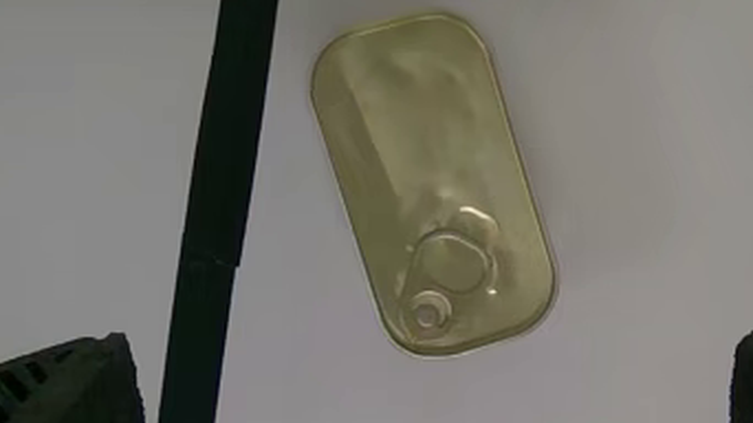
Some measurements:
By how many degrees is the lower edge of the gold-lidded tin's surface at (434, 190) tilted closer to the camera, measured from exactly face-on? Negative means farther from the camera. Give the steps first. Normal (right, down, forward): [-0.02, -0.04, -1.00]
Result: 4
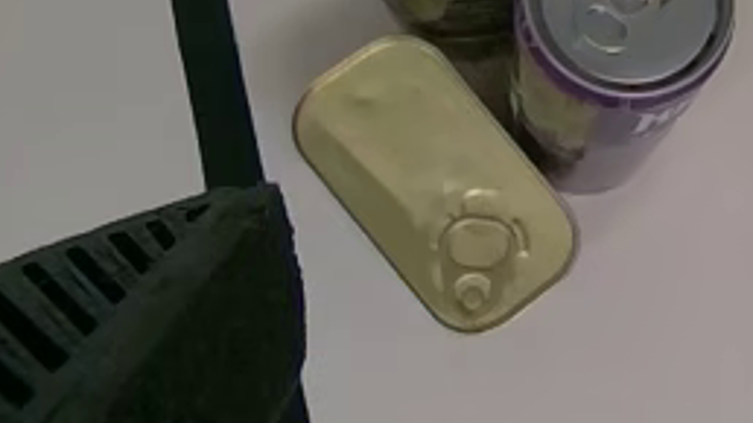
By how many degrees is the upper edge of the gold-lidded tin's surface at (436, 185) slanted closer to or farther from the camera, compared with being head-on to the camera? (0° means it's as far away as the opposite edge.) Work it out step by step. Normal (right, down, forward): [-0.12, -0.10, -0.99]
Result: 7 degrees farther from the camera
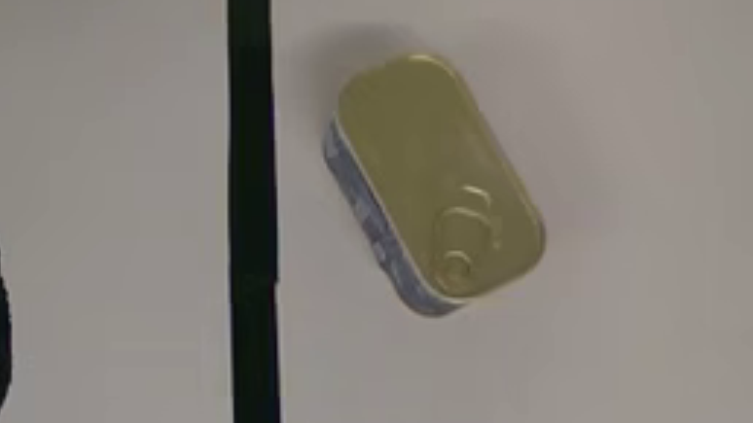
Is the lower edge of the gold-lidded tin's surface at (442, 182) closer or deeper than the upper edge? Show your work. Normal (right, down, forward): [0.15, -0.24, -0.96]
Result: Closer
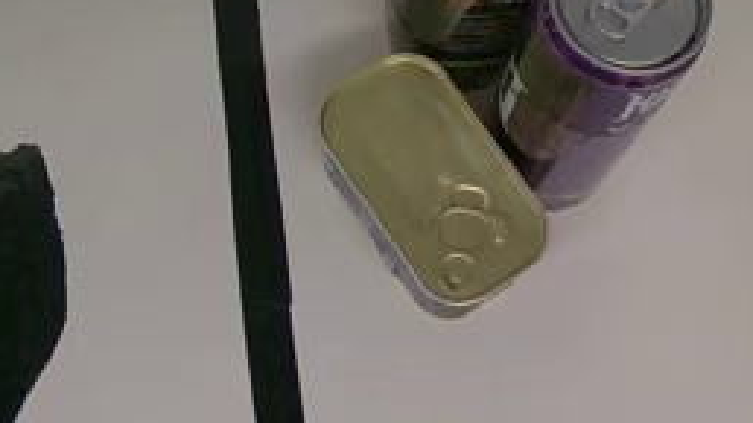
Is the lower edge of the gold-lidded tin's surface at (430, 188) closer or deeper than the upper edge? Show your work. Normal (right, down, forward): [0.01, -0.23, -0.97]
Result: Closer
